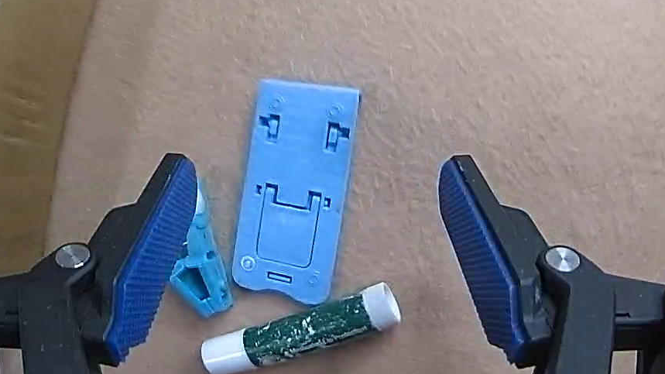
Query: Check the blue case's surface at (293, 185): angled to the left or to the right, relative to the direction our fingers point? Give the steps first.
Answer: Normal (right, down, forward): [-0.20, 0.03, -0.98]
Fingers: [-0.03, -0.53, 0.84]
Result: to the left
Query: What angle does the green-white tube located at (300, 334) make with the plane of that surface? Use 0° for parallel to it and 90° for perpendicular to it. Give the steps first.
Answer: Ends: left (202, 362); right (395, 299)
Axis, right to left (right, down, forward): [-0.89, 0.41, 0.18]
Other normal: [-0.20, 0.03, -0.98]
Result: 1 degree
